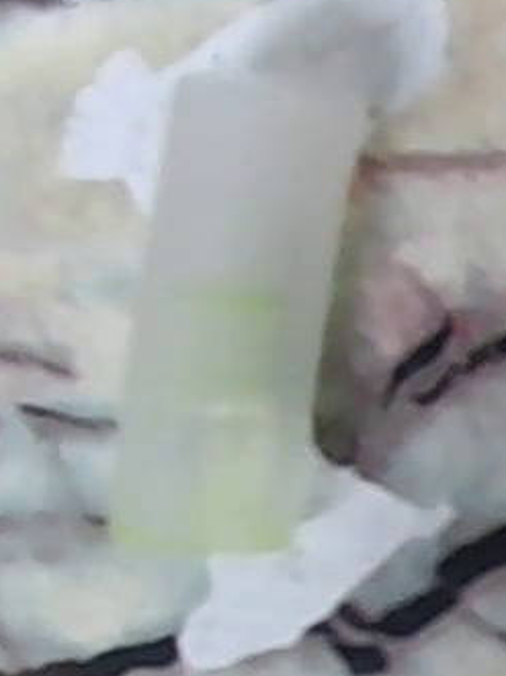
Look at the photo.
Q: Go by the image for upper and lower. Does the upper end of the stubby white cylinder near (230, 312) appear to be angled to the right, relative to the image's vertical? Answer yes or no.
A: Yes
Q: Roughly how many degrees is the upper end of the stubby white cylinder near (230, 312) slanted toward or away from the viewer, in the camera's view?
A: 6° away
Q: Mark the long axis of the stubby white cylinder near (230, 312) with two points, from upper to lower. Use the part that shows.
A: (275, 75) and (200, 554)
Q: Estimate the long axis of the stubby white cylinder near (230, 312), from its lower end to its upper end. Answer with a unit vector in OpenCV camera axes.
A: (0.12, -0.99, 0.08)
